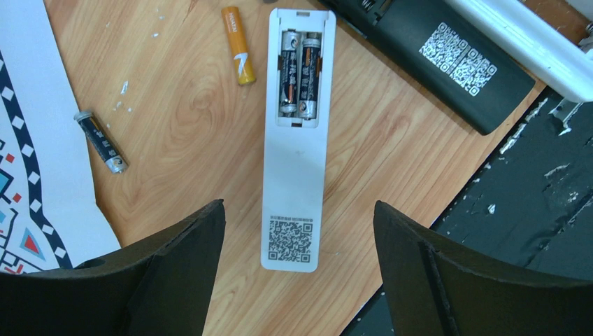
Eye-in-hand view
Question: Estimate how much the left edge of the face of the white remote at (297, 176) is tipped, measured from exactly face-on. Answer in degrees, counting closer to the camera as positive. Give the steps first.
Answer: Normal (right, down, forward): (-0.05, 0.17, -0.98)
Result: -3

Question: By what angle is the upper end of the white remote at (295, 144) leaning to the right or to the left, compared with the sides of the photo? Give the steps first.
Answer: Ends: upper (305, 9); lower (285, 271)
Result: right by 4°

